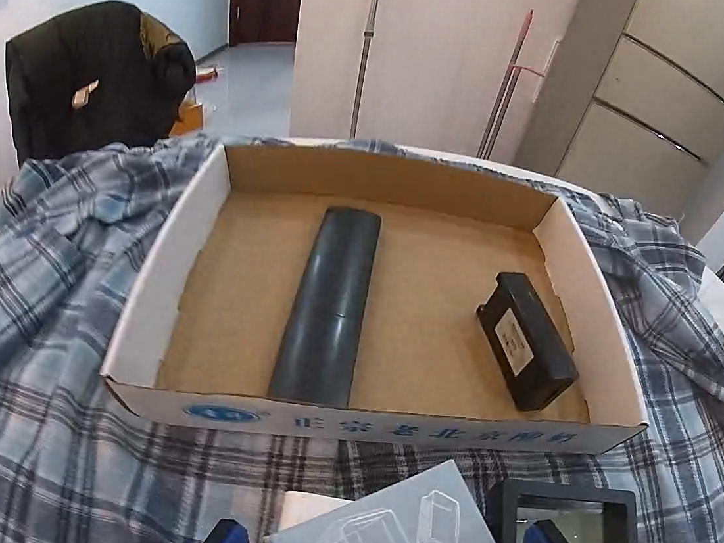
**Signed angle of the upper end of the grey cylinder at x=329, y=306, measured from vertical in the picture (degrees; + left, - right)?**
-13

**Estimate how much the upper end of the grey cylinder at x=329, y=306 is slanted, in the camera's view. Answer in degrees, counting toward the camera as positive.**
-42

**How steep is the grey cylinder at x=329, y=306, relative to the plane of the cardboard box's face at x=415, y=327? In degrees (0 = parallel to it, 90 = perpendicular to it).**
0°

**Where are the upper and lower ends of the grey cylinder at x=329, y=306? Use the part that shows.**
x=354, y=208 and x=307, y=405

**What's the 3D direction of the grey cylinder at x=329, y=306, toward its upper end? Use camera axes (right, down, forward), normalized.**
(0.13, -0.70, 0.71)

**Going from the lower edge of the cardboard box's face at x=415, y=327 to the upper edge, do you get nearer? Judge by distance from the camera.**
nope

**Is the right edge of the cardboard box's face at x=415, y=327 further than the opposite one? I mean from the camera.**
yep

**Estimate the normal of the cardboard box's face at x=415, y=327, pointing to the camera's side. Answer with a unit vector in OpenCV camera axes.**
(0.14, -0.70, -0.71)

